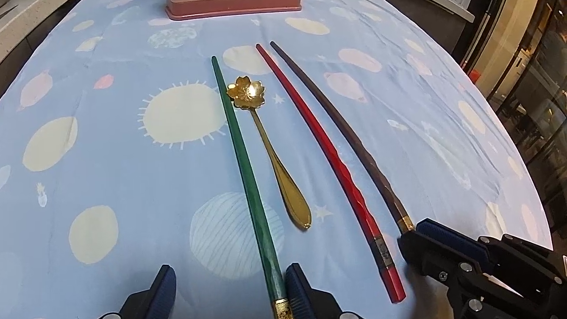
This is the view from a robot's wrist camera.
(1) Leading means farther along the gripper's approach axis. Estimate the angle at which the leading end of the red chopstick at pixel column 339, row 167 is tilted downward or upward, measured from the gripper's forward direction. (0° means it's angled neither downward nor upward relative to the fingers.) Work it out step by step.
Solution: Ends: upper column 256, row 44; lower column 399, row 302
Axis, lower to upper (right, down, forward): (-0.37, -0.78, 0.51)
Fingers: (-0.22, -0.11, 0.97)
Result: 47° up
